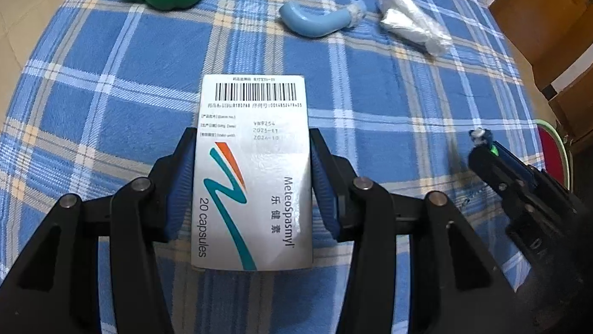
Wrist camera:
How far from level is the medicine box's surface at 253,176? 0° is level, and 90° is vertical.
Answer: 5 degrees
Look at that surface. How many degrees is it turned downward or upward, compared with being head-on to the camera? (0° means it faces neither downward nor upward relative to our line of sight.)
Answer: 7 degrees upward
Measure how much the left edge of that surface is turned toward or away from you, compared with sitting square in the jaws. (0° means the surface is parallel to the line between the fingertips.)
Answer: 3 degrees toward me
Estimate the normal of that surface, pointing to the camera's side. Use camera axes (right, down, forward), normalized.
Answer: x=0.21, y=-0.16, z=-0.97
